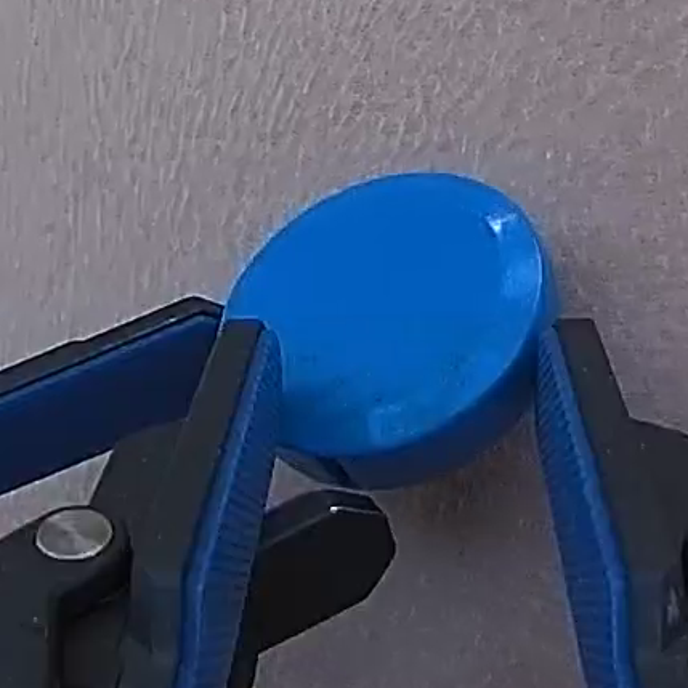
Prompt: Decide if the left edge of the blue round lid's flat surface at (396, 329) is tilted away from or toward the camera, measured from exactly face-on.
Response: away

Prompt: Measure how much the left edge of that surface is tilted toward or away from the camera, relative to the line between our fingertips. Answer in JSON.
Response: {"direction": "away", "degrees": 20}

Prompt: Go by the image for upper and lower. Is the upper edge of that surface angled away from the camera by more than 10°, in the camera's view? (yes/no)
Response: yes

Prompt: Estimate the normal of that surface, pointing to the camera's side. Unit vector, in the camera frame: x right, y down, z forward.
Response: [-0.39, -0.38, -0.84]

